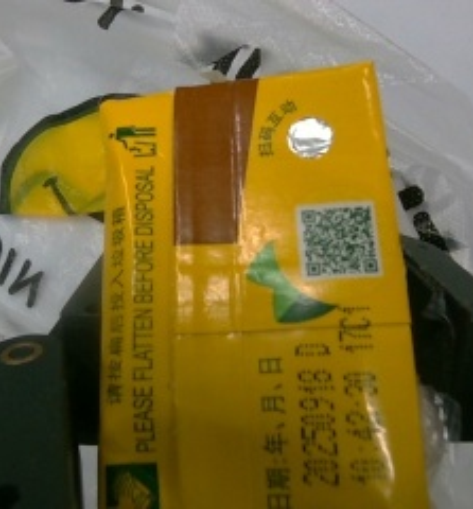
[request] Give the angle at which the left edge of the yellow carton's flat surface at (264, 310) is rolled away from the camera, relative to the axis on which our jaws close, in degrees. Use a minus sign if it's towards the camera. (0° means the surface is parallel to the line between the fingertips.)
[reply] 7
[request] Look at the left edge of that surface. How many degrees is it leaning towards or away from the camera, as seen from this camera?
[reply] away from the camera by 3°
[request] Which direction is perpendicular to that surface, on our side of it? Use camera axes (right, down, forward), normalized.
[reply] x=-0.12, y=-0.20, z=-0.97
